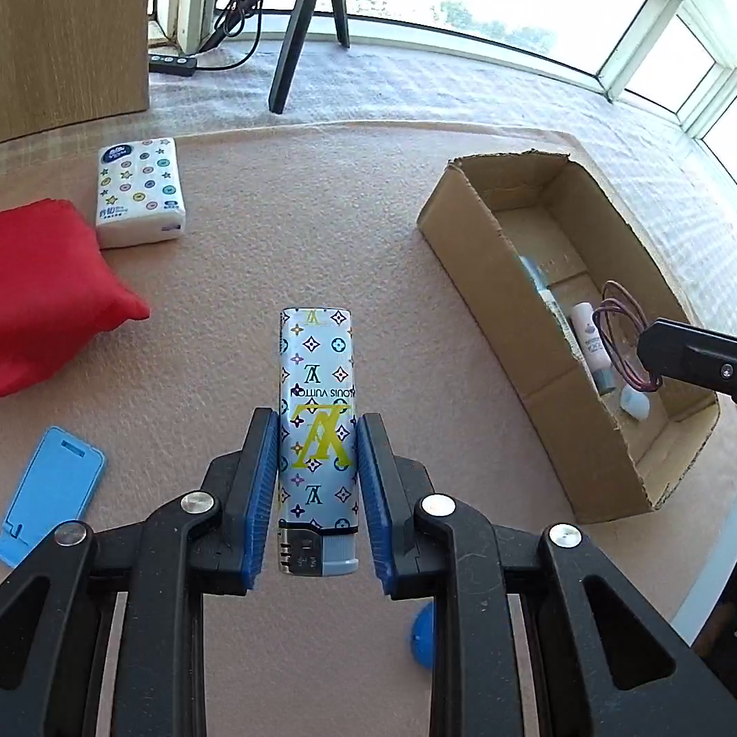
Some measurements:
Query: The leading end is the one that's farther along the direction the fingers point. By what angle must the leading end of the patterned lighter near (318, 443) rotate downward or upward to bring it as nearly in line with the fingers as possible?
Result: turn it downward by 50 deg
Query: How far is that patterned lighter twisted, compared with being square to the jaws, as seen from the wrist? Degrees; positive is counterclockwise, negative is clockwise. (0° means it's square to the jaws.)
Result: 1
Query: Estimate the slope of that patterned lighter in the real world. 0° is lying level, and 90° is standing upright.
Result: 6 deg
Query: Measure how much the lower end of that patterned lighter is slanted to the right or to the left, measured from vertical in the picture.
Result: to the right by 1 deg
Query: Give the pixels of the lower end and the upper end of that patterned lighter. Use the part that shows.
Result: (320, 576) and (317, 308)
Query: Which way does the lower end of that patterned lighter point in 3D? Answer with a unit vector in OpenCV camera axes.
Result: [0.05, 0.96, -0.27]
